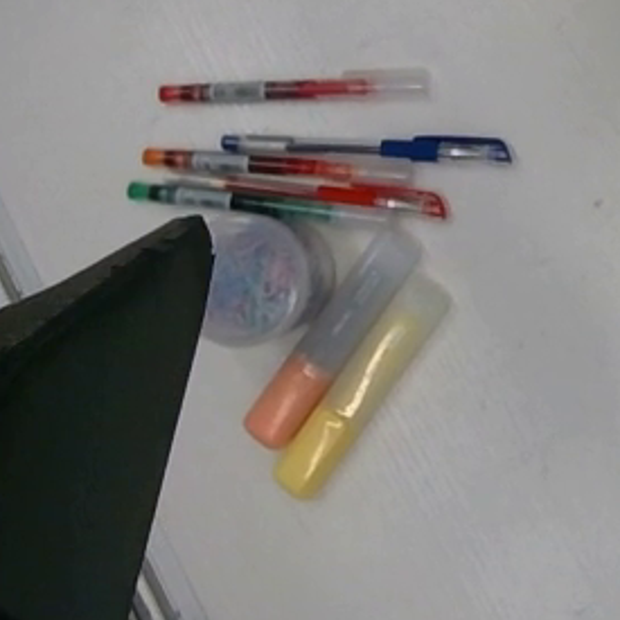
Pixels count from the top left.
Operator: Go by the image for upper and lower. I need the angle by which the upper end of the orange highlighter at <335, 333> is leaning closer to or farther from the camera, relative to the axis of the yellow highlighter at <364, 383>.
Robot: 1 degree farther from the camera
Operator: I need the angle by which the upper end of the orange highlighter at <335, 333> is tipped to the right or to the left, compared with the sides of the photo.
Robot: 36 degrees to the right
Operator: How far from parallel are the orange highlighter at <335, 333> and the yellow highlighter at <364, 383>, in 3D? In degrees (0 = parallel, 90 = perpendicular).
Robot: 1 degree
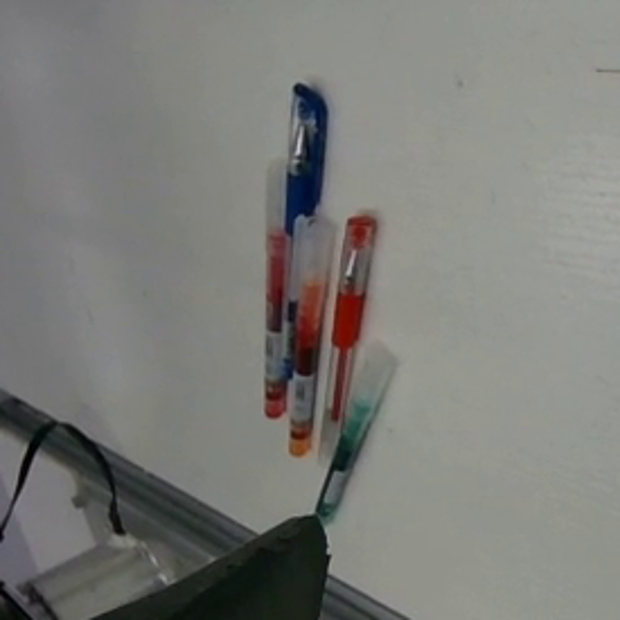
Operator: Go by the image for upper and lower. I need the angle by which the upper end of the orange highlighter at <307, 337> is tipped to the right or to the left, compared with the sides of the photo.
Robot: 4 degrees to the right
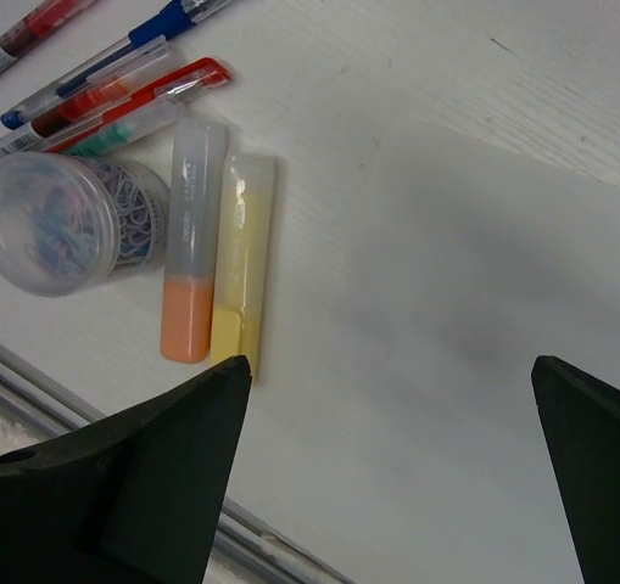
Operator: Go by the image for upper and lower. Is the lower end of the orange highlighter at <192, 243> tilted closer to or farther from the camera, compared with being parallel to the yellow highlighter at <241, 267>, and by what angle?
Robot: 3 degrees closer to the camera
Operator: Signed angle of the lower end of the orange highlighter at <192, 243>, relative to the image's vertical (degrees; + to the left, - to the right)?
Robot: 4
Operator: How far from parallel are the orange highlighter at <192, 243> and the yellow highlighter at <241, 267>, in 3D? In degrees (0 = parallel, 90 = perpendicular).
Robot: 3 degrees
